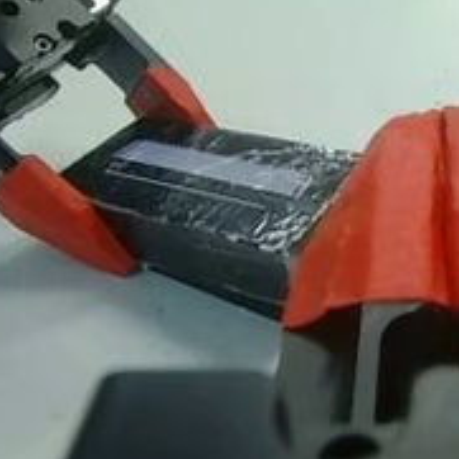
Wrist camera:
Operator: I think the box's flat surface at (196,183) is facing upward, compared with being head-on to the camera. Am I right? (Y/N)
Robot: Y
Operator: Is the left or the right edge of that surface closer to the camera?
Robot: right
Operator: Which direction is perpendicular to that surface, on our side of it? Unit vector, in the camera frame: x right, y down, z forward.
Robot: x=-0.37, y=-0.67, z=-0.64
